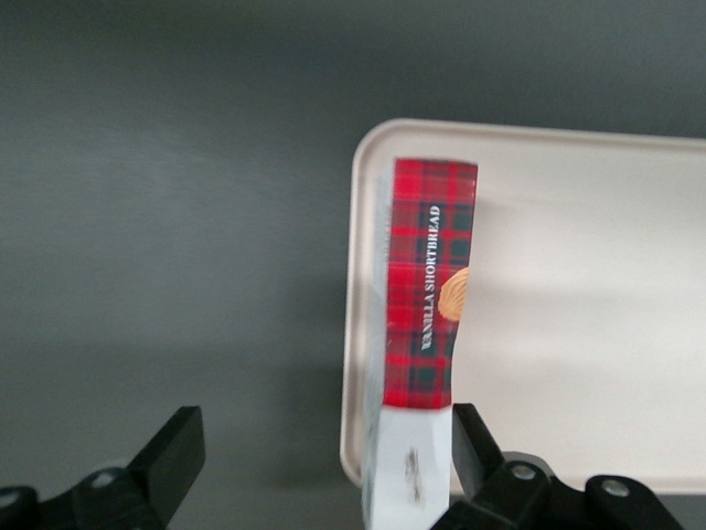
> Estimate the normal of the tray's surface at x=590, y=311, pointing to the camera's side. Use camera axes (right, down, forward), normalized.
(0.06, 0.09, -0.99)
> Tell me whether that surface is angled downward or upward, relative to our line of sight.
Down.
